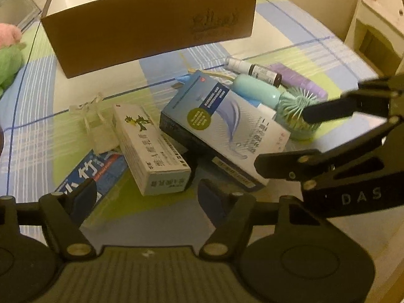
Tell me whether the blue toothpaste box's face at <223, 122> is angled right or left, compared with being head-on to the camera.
right
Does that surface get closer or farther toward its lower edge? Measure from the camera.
closer
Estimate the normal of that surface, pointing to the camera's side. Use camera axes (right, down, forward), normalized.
[0.22, -0.30, -0.93]
